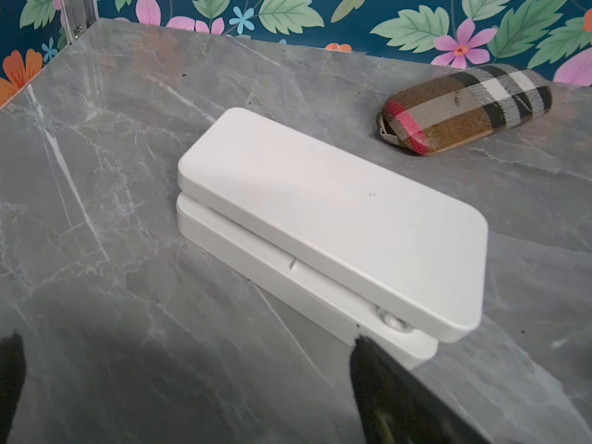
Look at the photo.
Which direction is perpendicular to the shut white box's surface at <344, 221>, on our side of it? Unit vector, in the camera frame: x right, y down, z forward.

x=0.25, y=-0.57, z=-0.78

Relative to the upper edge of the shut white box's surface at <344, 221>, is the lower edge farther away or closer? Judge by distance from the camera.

Closer.

